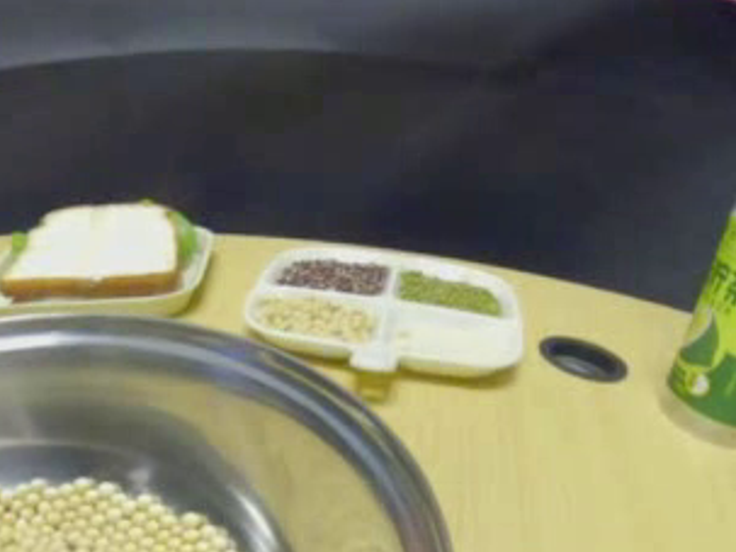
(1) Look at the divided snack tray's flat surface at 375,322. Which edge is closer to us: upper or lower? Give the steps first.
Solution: Normal (right, down, forward): [0.12, -0.92, -0.38]
Result: Lower
